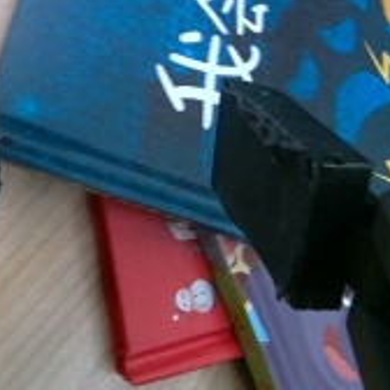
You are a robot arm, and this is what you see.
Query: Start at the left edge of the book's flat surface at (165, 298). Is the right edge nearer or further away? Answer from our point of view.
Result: Further away
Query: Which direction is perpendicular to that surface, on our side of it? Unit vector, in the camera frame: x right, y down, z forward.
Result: (0.53, -0.07, -0.85)
